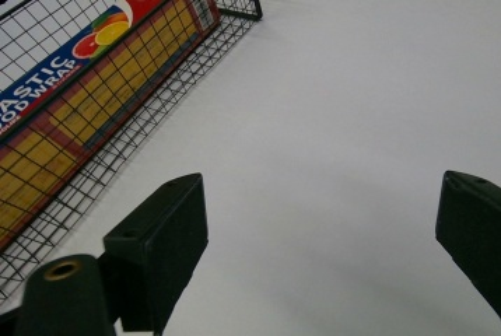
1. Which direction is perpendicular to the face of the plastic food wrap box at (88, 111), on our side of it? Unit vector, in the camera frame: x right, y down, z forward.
(0.83, 0.35, -0.43)
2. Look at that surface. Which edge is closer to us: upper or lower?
Upper
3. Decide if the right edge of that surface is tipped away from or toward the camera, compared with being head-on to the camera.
Away
